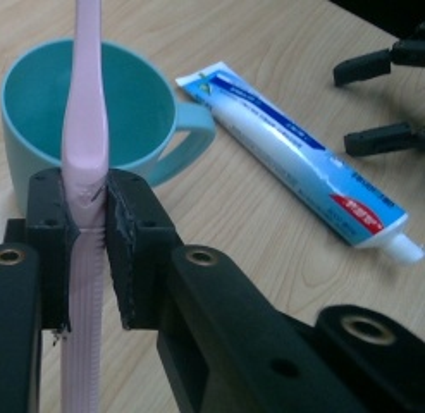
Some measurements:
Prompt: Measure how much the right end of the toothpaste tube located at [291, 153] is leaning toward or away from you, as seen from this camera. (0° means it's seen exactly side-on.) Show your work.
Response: Ends: right [415, 261]; left [190, 65]
Axis, left to right (right, down, forward): x=0.64, y=0.74, z=-0.20
Result: toward me by 11 deg

